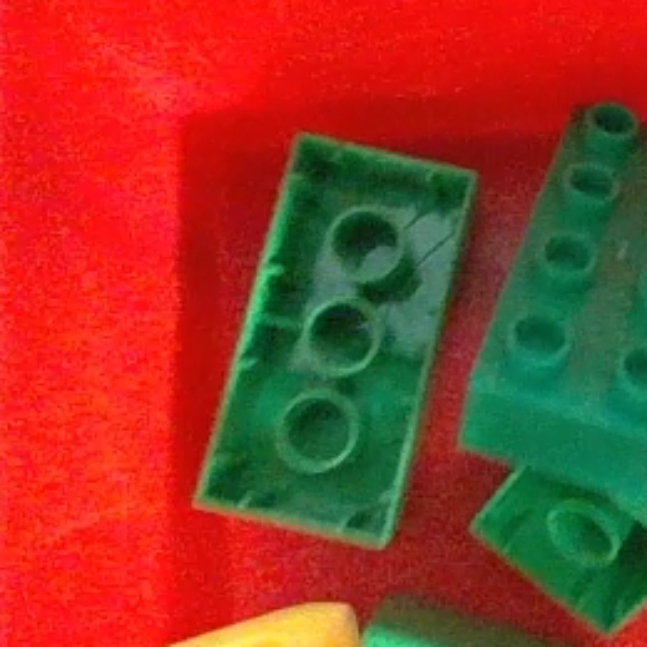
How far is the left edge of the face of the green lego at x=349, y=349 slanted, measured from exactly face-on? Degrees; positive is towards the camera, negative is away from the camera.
-10
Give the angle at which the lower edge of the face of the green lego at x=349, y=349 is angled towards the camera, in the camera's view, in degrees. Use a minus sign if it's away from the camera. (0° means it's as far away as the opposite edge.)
5
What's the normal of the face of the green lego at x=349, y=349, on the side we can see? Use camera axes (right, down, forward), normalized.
(-0.19, -0.12, -0.98)
